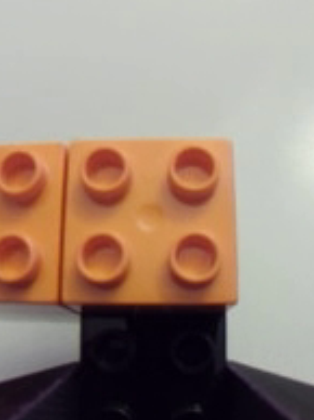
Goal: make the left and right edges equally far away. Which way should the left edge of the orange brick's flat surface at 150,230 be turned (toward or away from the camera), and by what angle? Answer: turn it toward the camera by 3 deg
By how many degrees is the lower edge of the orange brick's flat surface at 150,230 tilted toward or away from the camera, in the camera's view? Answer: toward the camera by 9 deg
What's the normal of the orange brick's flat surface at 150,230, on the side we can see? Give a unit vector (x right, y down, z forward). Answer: (-0.04, -0.19, -0.98)
